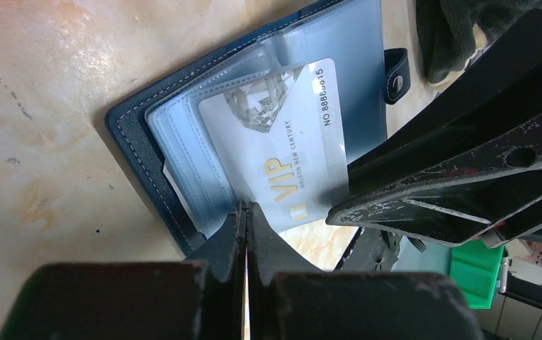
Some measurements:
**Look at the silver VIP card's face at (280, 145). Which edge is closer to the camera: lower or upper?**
upper

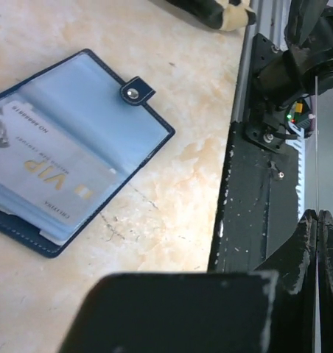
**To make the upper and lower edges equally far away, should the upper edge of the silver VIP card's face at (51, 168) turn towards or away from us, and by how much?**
turn it towards us by 20°

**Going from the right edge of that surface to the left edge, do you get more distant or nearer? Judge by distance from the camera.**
nearer

